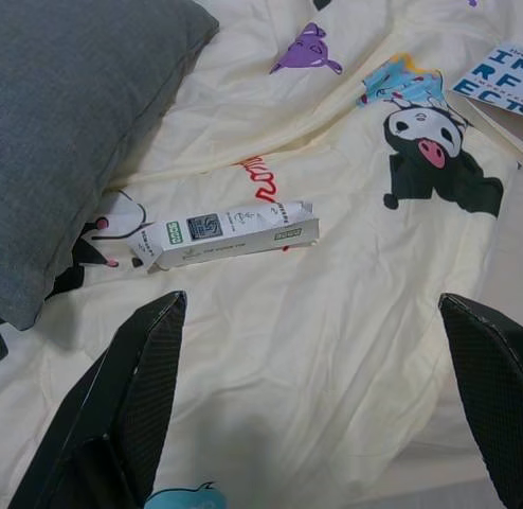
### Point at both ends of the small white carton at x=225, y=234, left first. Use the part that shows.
x=129, y=252 and x=317, y=216

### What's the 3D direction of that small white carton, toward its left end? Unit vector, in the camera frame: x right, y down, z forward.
(-0.96, 0.20, -0.22)

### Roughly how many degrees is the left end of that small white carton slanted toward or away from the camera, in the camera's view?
toward by 9°

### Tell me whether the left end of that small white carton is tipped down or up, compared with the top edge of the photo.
down

